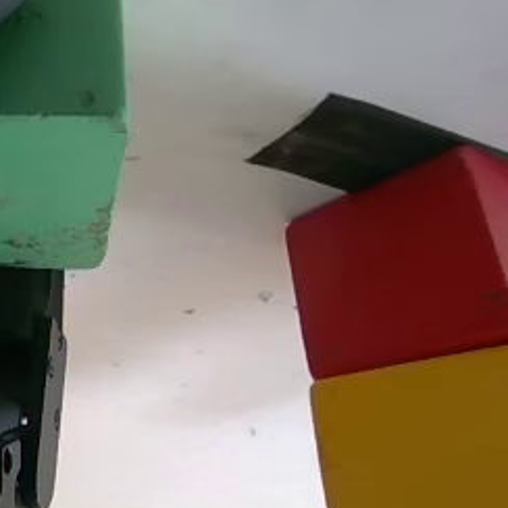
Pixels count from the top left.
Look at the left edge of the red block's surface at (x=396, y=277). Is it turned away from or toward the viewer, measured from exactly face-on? Away
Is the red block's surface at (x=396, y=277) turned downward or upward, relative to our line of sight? Up
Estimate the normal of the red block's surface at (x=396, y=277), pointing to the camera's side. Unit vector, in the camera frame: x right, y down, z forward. (-0.66, -0.29, -0.69)
